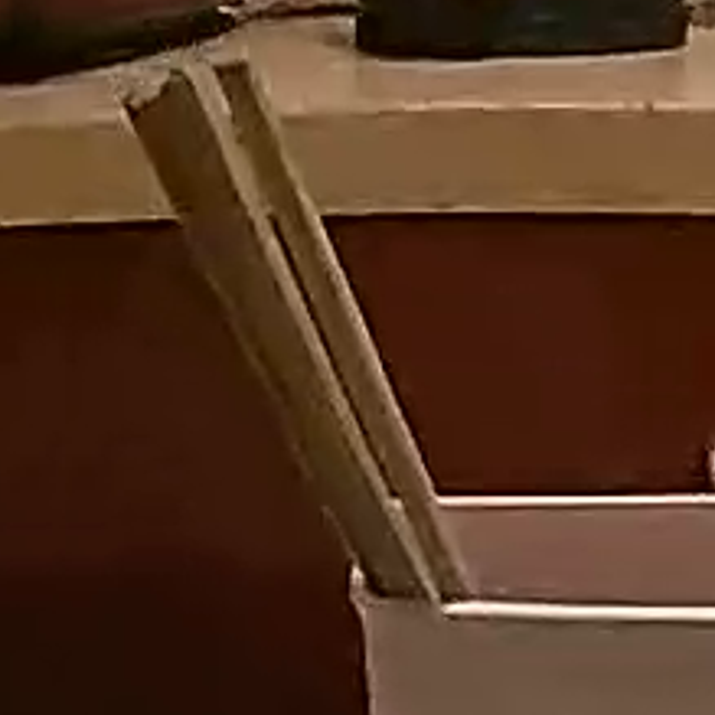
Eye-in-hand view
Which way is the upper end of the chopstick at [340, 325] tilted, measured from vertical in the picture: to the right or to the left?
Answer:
To the left.
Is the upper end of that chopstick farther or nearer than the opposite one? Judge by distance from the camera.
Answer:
Nearer.
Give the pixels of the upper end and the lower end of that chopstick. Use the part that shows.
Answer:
[224, 50] and [461, 600]
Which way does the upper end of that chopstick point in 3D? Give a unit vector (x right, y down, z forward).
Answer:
x=-0.36, y=-0.82, z=-0.43
